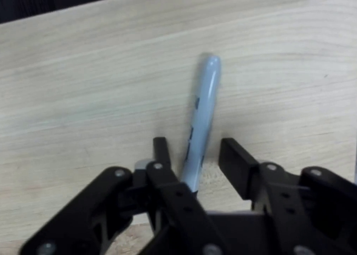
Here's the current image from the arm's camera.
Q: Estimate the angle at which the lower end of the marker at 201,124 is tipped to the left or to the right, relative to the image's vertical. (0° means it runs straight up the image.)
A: 11 degrees left
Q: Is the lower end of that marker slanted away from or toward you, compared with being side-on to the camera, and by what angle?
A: 17 degrees away
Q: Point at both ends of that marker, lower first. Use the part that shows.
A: 188,192 and 215,55
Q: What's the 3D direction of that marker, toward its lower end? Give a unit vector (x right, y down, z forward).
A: (-0.16, 0.94, 0.29)
